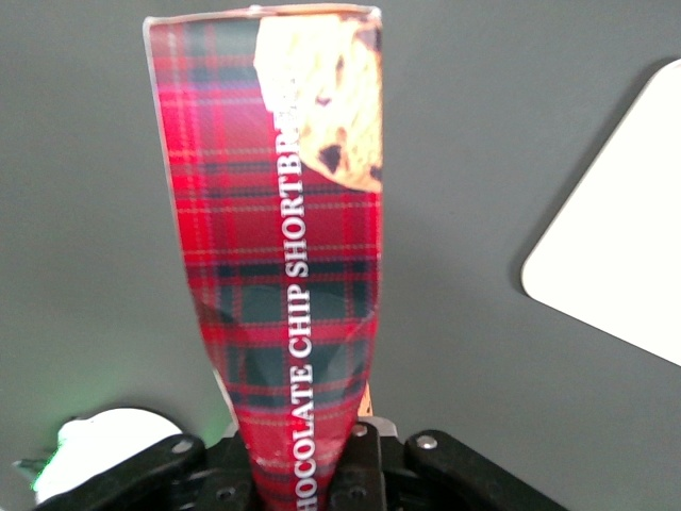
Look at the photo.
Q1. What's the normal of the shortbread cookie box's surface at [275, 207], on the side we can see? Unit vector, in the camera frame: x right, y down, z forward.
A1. (0.05, 0.23, -0.97)

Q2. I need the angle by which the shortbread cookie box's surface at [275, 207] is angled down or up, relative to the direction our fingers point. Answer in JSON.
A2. {"direction": "down", "degrees": 5}

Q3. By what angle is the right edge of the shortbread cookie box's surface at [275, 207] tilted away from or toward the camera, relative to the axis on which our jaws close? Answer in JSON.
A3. {"direction": "away", "degrees": 3}

